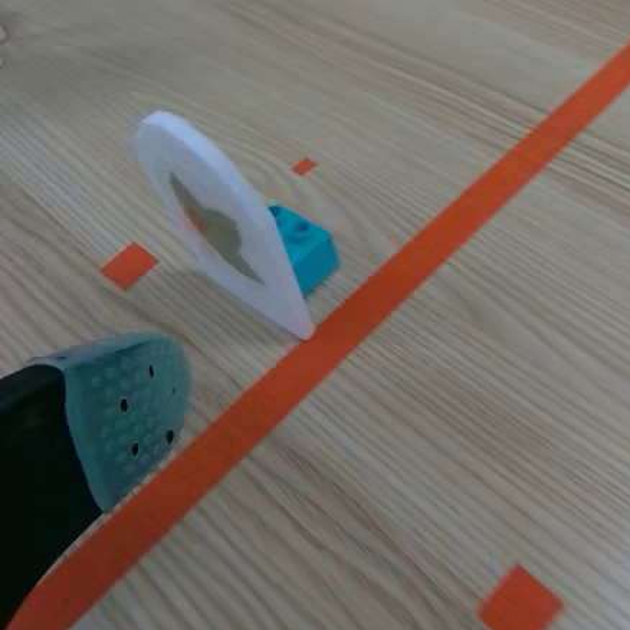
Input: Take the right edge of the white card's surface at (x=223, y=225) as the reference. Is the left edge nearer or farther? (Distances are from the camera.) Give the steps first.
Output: Normal (right, down, forward): [-0.65, 0.68, -0.34]
Result: farther
